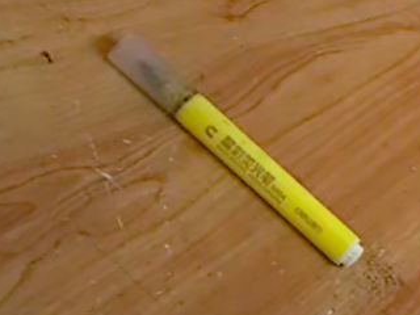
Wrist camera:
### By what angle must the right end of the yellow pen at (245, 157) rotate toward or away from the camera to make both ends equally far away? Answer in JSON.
{"turn": "away", "degrees": 11}

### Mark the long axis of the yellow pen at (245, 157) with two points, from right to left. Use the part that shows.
(356, 259) and (118, 42)

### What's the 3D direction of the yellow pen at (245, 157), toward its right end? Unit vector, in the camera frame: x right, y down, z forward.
x=0.71, y=0.68, z=-0.20

